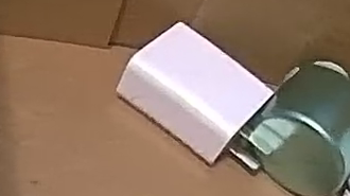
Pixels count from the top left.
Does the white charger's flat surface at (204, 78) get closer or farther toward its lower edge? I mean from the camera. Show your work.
Normal (right, down, forward): (0.34, -0.62, -0.70)
Result: Closer.
